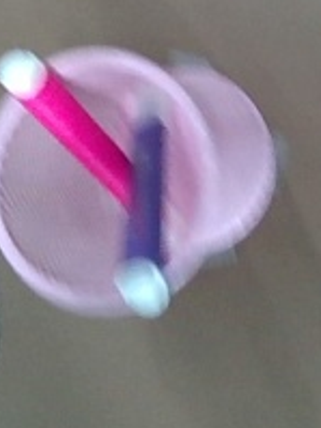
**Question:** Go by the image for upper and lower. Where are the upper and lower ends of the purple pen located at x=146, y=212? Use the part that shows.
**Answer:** x=151, y=112 and x=141, y=317

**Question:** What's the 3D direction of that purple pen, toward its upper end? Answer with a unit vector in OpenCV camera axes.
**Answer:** x=0.01, y=-0.83, z=0.55

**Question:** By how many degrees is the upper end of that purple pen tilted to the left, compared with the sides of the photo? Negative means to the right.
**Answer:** -3

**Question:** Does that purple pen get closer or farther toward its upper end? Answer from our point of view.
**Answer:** farther

